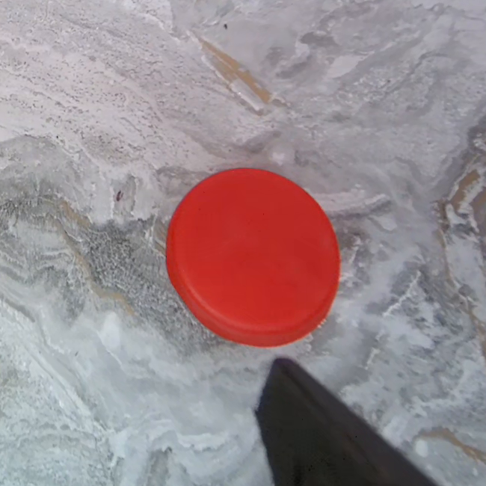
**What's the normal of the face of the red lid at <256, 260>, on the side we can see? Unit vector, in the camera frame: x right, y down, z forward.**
x=0.07, y=-0.14, z=-0.99

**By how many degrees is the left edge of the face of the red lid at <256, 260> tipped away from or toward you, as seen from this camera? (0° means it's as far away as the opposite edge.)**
5 degrees toward

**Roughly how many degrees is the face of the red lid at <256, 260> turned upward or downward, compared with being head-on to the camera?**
7 degrees up

